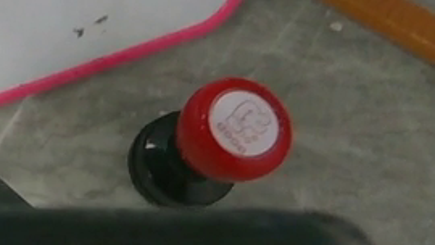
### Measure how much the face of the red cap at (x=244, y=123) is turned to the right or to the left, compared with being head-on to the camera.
Right by 23°.

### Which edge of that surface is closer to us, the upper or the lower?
Lower.

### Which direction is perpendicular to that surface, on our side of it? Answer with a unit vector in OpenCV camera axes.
(0.35, -0.26, -0.90)

